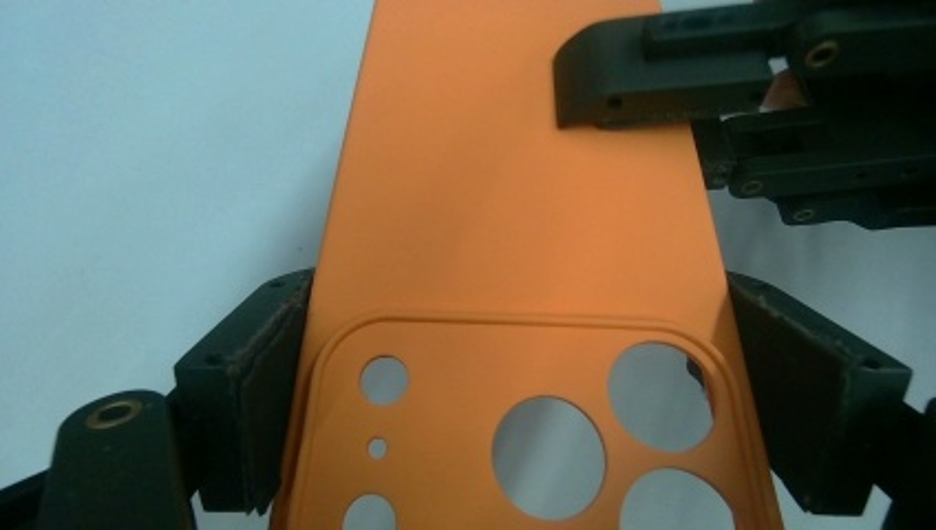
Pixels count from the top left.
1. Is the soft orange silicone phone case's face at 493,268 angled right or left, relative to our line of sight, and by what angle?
4 deg right
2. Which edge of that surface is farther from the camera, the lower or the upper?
upper
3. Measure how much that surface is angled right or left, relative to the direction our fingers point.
1 deg right
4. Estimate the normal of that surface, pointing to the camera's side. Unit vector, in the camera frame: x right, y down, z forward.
(0.01, -0.37, -0.93)
